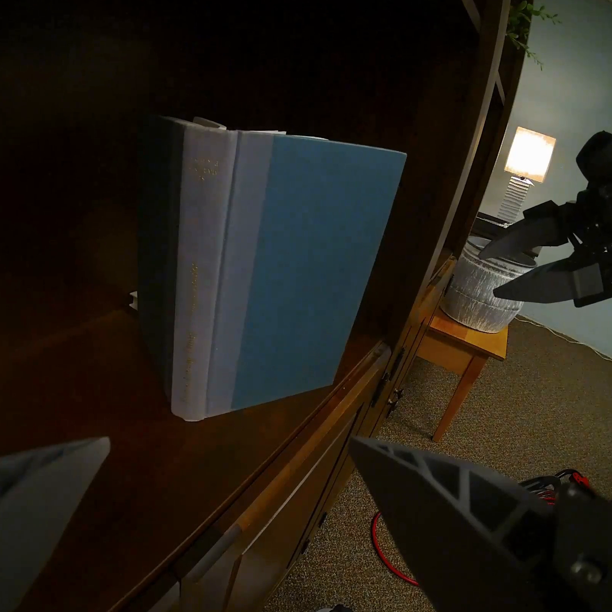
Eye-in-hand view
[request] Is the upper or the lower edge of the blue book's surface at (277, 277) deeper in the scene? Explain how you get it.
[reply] Normal (right, down, forward): (0.57, 0.49, -0.66)
Result: The lower edge
